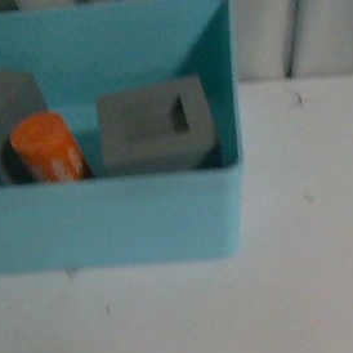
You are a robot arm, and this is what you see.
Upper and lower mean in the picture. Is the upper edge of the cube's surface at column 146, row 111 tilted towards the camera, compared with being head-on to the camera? No.
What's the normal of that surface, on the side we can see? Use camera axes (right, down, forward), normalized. (-0.13, -0.71, -0.69)
